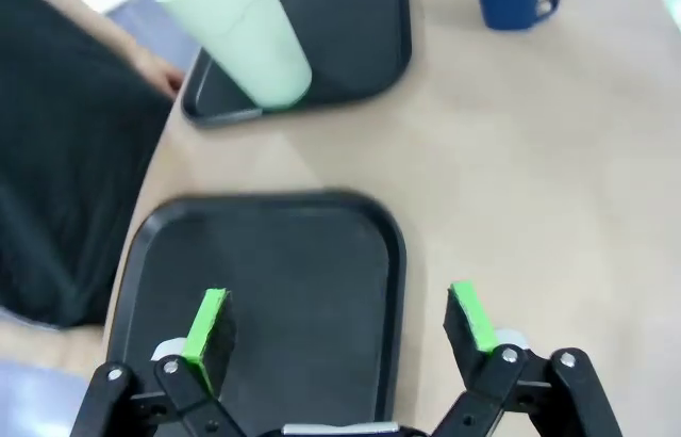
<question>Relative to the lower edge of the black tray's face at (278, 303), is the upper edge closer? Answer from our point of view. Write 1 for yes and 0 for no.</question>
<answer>0</answer>
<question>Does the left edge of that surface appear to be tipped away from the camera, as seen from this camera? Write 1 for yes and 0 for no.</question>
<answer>1</answer>
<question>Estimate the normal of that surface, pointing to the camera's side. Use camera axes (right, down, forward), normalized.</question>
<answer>[-0.31, -0.36, -0.88]</answer>
